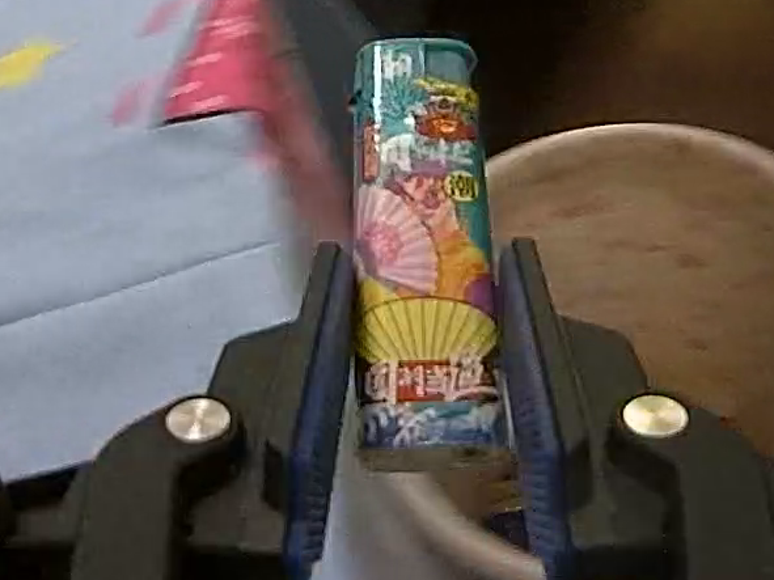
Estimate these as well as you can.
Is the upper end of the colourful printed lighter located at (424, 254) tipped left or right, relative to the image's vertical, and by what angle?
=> Left by 1°
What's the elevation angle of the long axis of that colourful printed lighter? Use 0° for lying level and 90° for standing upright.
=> 6°
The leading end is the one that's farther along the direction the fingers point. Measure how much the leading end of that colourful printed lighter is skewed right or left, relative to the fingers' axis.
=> Left by 2°
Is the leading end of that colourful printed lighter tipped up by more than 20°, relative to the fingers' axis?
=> Yes
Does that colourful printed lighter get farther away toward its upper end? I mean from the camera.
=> Yes
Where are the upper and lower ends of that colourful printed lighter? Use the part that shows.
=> (419, 37) and (428, 469)
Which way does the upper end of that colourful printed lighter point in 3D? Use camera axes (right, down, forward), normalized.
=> x=0.01, y=-0.90, z=0.45
